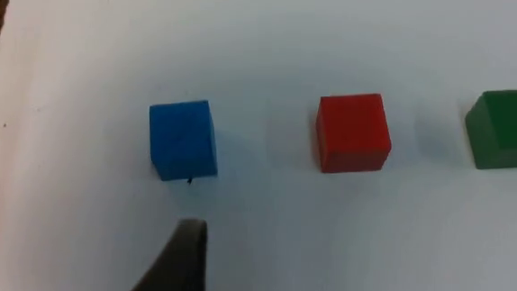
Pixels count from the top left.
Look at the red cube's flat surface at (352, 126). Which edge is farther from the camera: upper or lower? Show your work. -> Normal (right, down, forward): [-0.03, -0.42, -0.91]
Result: Upper.
